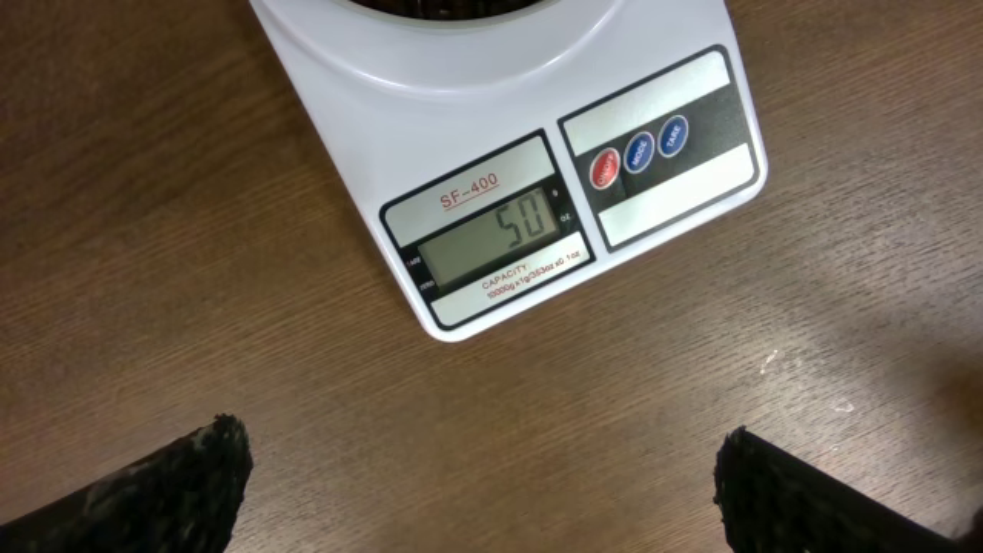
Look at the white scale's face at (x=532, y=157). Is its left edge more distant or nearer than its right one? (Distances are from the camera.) Nearer
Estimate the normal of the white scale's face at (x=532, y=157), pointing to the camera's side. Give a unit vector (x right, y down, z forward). (0.13, 0.27, -0.95)
